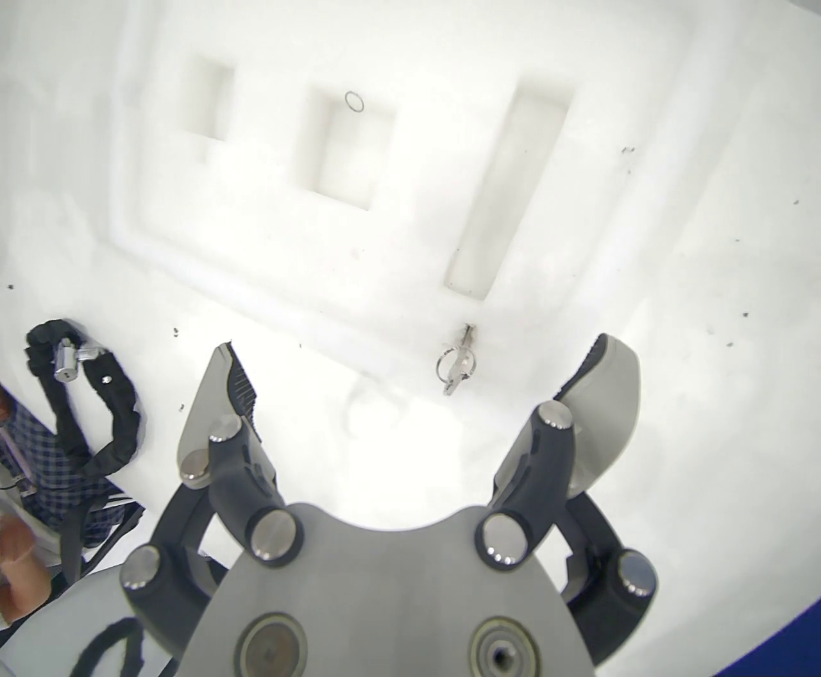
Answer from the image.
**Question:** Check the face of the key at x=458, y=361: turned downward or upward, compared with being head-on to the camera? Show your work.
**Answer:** Normal (right, down, forward): (-0.32, 0.33, -0.89)
Result: Down

